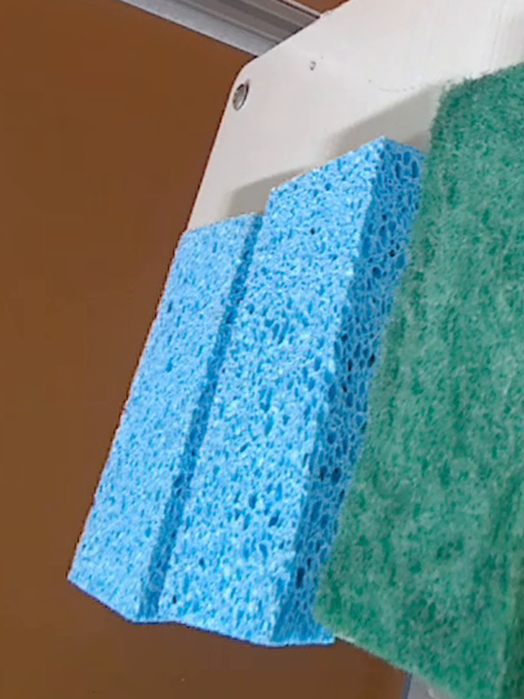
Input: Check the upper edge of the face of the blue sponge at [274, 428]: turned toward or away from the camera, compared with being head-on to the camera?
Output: away
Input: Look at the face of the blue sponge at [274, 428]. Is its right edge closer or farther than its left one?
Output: closer
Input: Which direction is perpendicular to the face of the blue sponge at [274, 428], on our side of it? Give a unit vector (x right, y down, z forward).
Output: [-0.91, -0.23, -0.35]
